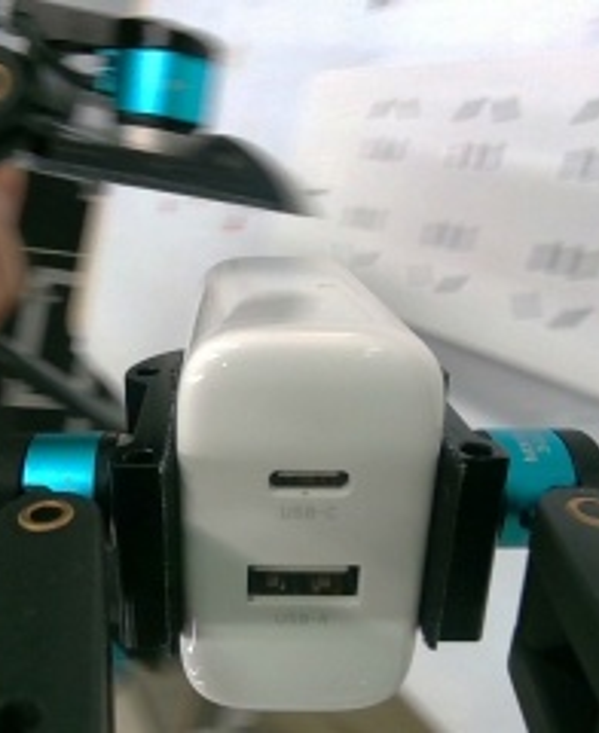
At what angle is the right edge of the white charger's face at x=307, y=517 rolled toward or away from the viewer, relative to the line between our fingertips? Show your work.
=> Normal (right, down, forward): x=0.09, y=0.28, z=-0.96
Line between the fingertips: x=0.99, y=0.01, z=0.14
Result: toward by 2°
